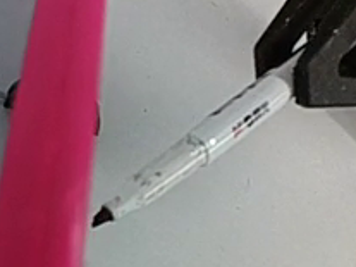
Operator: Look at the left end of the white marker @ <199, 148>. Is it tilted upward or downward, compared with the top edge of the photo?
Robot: Down
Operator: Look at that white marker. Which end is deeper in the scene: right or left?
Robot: Right
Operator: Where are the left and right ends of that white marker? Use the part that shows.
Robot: <93, 226> and <302, 67>
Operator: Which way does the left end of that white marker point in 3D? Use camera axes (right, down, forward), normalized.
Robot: [-0.72, 0.52, -0.46]
